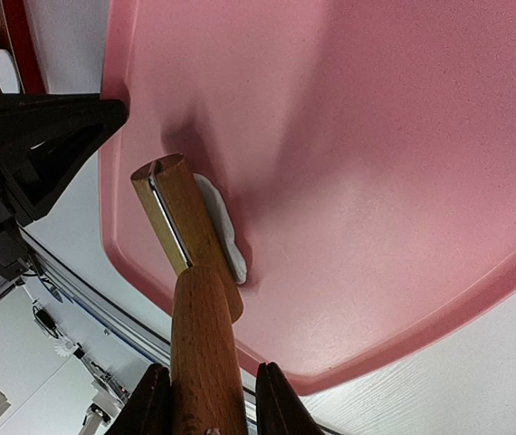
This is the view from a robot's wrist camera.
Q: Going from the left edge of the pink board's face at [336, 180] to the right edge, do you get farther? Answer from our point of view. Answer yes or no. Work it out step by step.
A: Normal (right, down, forward): x=-0.45, y=0.54, z=-0.71
Result: No
